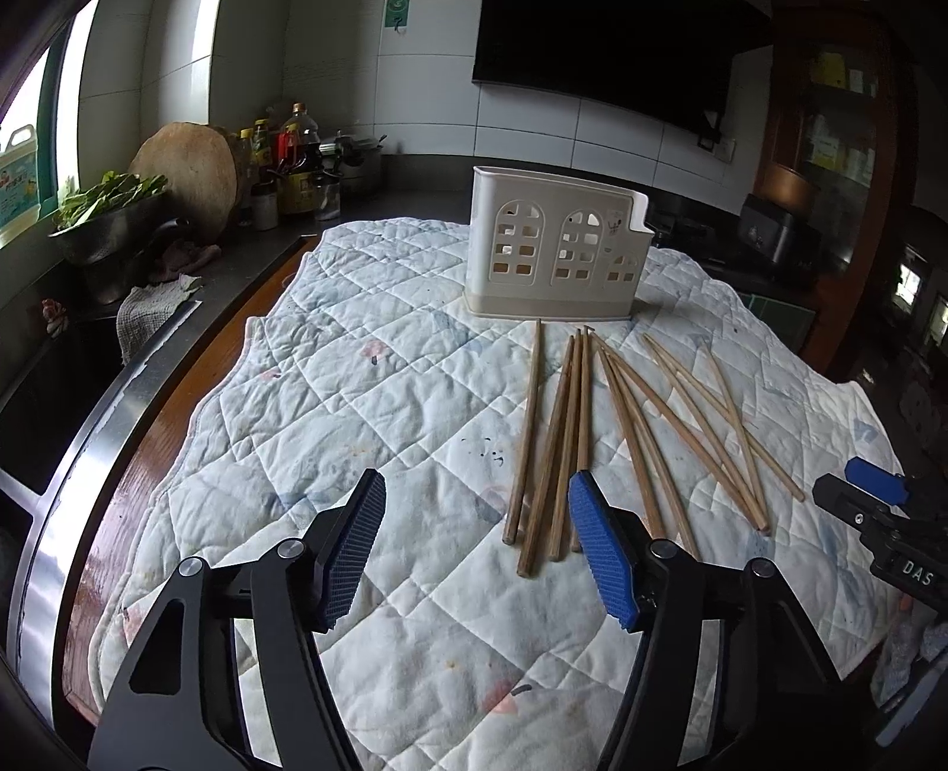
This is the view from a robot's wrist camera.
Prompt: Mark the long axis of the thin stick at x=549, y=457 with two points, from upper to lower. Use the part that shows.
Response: x=571, y=336 and x=521, y=576

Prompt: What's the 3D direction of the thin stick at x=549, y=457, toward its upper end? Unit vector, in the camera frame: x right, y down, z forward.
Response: (0.30, -0.59, 0.75)

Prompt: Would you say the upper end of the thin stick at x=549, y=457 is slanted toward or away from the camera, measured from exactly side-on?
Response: away from the camera

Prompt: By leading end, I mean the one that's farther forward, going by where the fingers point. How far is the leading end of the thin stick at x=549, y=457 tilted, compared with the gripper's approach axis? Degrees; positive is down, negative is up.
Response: -23

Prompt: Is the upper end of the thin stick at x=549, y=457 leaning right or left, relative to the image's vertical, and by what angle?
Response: right by 12°

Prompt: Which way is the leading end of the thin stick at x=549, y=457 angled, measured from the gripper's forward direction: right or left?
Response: right

